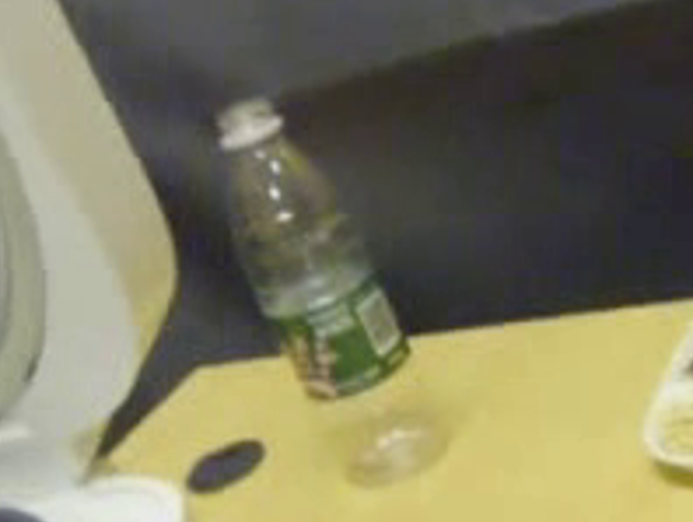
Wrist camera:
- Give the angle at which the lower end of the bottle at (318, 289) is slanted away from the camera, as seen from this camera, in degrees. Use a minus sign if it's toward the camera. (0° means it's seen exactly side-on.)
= 10
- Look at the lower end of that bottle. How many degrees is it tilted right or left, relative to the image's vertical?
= right by 24 deg
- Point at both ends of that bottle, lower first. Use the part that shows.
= (406, 475) and (240, 102)
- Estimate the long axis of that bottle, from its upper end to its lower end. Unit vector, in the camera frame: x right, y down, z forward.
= x=0.37, y=0.92, z=0.16
